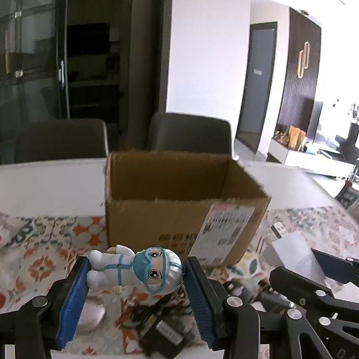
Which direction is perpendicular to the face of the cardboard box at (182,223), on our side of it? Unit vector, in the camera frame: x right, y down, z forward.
x=0.23, y=0.52, z=-0.82
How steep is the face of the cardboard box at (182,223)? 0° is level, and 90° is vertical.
90°
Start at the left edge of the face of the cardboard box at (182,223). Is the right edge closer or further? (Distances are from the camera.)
further
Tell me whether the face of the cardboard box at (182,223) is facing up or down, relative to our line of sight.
down
